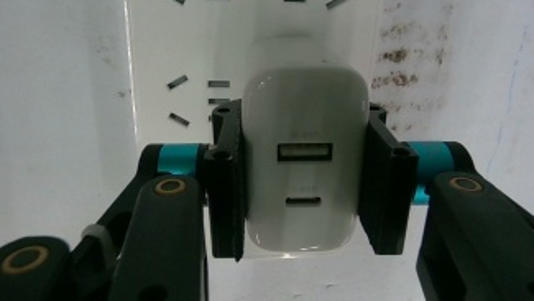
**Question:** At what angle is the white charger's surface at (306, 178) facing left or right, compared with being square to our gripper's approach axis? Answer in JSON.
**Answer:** {"direction": "right", "degrees": 2}

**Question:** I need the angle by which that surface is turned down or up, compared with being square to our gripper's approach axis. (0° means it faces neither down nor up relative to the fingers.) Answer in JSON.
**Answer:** {"direction": "none", "degrees": 0}

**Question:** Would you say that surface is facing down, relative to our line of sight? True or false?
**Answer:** True.

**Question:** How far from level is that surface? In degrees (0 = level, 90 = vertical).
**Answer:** 4°.

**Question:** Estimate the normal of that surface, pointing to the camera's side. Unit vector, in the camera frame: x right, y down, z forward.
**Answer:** [0.06, 0.37, -0.93]

